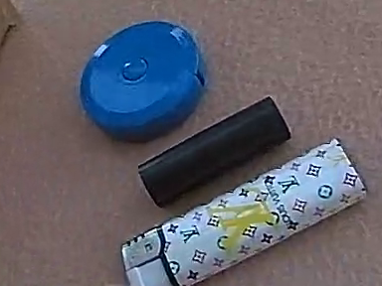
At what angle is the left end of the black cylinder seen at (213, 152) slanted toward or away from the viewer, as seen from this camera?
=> Away by 3 degrees.
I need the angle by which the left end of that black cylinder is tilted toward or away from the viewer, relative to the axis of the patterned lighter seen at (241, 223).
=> Toward by 2 degrees.
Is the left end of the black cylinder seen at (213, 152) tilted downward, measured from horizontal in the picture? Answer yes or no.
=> Yes.
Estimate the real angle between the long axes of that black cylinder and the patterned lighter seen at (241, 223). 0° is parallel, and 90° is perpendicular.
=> 2 degrees.
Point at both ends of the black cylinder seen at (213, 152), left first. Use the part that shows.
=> (146, 189) and (281, 115)
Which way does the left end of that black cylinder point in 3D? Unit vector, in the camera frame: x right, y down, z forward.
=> [-0.87, 0.48, 0.07]
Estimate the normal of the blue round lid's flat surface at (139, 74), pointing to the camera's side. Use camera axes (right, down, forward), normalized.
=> [-0.31, -0.47, -0.83]
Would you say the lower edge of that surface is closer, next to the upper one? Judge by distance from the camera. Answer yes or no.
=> Yes.
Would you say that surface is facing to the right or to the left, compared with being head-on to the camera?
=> Left.
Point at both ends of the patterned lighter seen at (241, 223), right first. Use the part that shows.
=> (354, 165) and (127, 280)
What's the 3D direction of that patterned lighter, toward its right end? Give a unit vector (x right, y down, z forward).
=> [0.88, -0.46, -0.10]
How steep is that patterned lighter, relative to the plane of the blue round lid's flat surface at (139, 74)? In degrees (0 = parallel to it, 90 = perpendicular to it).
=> 1 degree.
